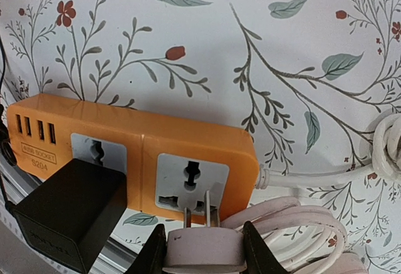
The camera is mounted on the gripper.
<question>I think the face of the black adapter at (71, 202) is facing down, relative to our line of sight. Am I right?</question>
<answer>No.</answer>
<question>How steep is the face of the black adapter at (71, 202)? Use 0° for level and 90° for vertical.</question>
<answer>90 deg.</answer>
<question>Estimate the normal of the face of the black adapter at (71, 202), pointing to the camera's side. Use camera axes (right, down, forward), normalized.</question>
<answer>(0.18, -0.91, -0.37)</answer>
